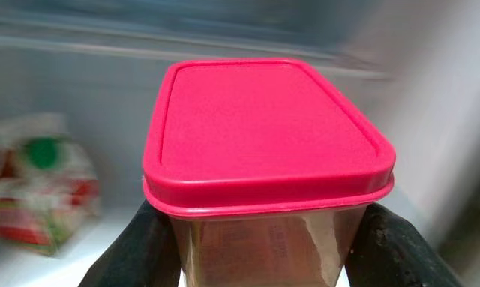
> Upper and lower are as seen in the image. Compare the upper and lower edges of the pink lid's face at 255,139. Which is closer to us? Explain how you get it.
Normal (right, down, forward): [-0.01, -0.87, -0.49]
Result: the lower edge
